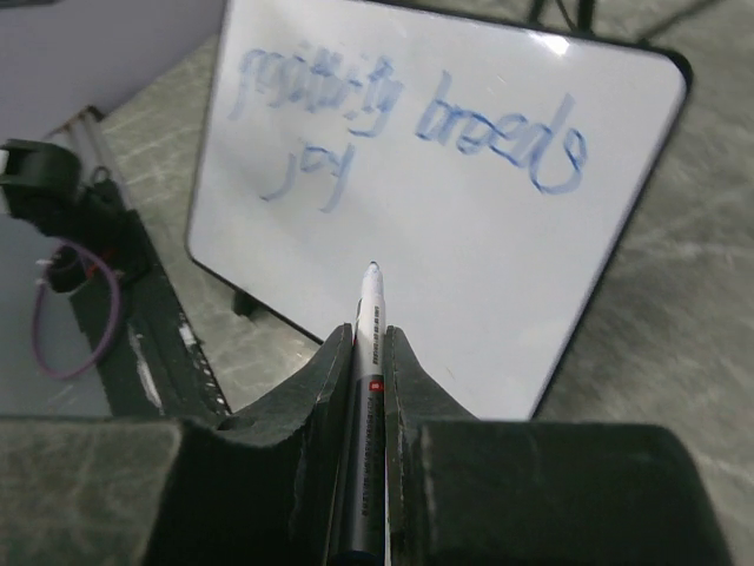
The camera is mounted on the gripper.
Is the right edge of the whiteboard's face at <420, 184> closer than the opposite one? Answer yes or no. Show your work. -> Normal (right, down, forward): (-0.54, 0.12, -0.83)
Result: yes
